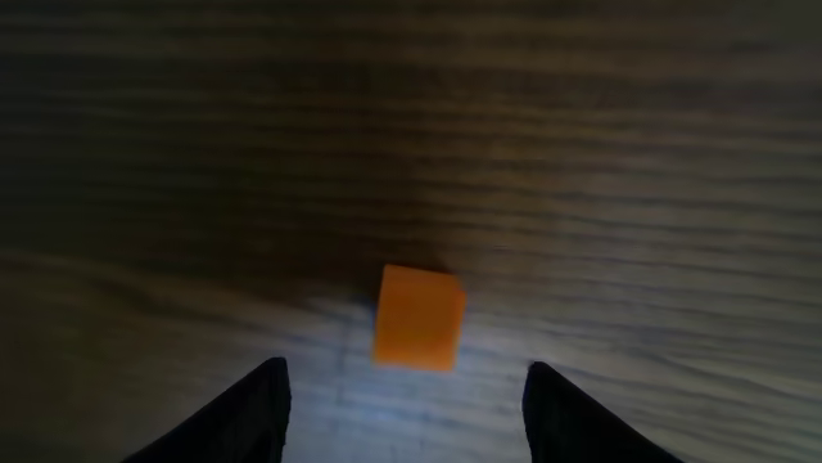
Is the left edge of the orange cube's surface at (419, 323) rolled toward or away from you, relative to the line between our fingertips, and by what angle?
Toward me by 1 degree
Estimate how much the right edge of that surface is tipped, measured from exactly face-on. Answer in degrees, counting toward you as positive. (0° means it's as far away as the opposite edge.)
-3
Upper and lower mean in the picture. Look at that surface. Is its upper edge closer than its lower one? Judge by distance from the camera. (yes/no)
Yes
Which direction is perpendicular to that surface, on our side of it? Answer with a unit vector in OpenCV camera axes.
[0.02, 0.09, -1.00]
